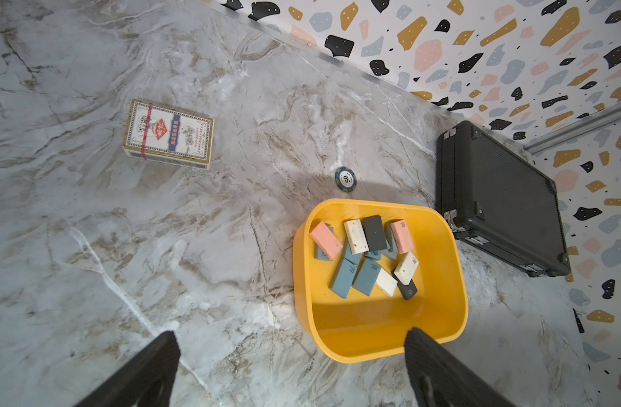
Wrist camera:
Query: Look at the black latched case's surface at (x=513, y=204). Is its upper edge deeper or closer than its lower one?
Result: deeper
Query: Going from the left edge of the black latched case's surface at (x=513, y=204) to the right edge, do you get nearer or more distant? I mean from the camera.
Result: more distant
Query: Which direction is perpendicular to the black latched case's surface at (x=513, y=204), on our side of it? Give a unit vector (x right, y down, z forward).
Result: (0.44, -0.27, -0.85)
